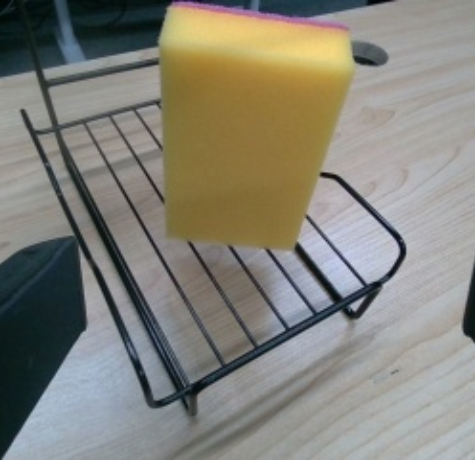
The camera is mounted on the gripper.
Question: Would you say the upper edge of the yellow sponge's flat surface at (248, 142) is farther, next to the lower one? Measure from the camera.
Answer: No

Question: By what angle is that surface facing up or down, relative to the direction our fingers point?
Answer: Down by 32 degrees

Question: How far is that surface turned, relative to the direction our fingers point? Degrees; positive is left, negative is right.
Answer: 4

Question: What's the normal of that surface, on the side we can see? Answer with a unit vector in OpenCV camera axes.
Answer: x=-0.05, y=0.76, z=-0.65

